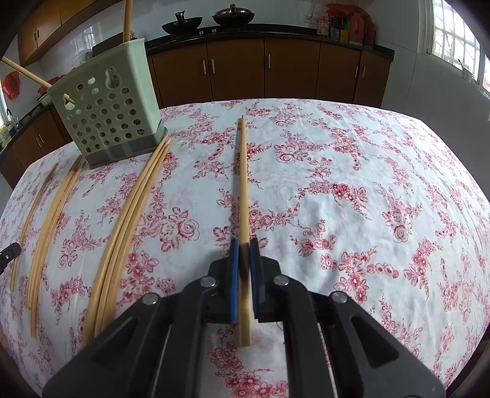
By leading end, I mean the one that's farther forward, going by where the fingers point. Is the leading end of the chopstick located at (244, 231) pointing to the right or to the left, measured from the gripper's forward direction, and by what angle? to the left by 1 degree
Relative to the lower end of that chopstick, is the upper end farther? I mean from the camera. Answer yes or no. yes
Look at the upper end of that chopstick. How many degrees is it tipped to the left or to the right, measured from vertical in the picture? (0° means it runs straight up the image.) to the left by 1 degree
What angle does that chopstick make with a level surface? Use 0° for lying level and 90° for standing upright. 1 degree
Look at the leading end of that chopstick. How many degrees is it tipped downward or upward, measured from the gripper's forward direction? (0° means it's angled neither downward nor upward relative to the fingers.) upward by 35 degrees
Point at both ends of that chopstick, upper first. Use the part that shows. (243, 115) and (245, 346)
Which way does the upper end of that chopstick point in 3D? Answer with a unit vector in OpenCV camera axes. x=-0.01, y=-0.76, z=0.64
